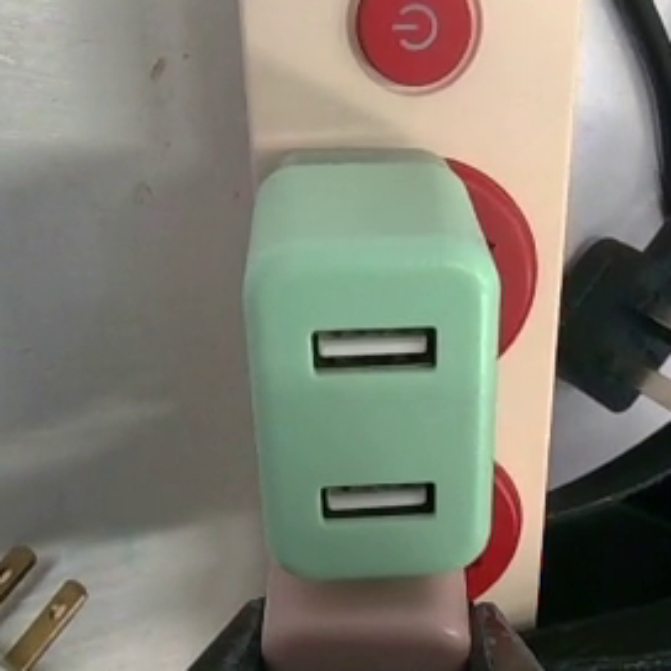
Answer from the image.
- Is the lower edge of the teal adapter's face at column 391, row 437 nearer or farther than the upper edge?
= farther
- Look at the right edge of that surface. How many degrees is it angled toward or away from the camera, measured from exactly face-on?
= away from the camera by 3°
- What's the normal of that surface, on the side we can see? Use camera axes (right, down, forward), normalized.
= (0.00, 0.39, -0.92)
